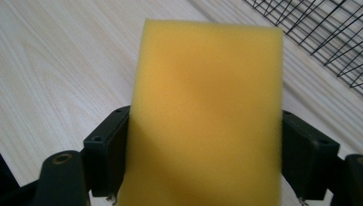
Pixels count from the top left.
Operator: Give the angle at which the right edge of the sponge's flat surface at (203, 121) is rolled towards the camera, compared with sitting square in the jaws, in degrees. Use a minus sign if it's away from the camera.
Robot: 3
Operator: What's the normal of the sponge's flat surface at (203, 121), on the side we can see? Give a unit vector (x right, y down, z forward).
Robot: [-0.05, -0.12, -0.99]
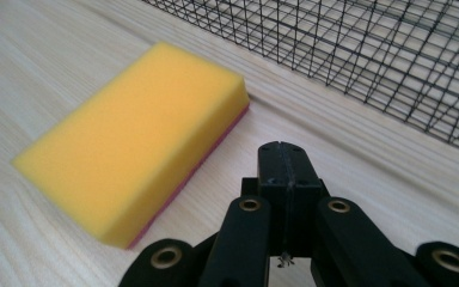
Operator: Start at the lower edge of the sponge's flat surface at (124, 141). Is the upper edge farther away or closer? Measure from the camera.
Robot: farther away
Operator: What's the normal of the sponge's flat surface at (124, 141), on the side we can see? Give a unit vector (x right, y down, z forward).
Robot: [-0.15, -0.49, -0.86]
